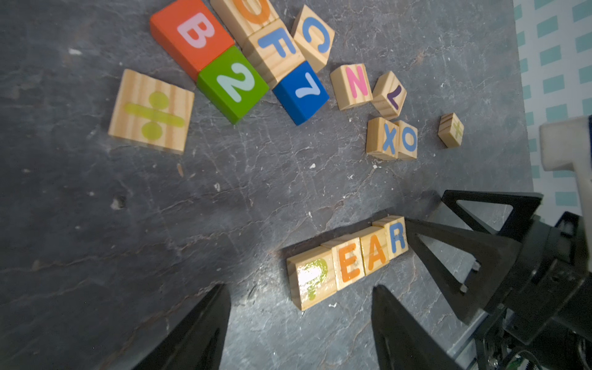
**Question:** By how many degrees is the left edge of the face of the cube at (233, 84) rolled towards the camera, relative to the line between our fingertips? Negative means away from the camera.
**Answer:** 30

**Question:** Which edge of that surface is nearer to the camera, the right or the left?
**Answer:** Left

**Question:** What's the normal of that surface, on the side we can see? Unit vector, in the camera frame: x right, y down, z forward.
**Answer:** (0.49, -0.03, -0.87)

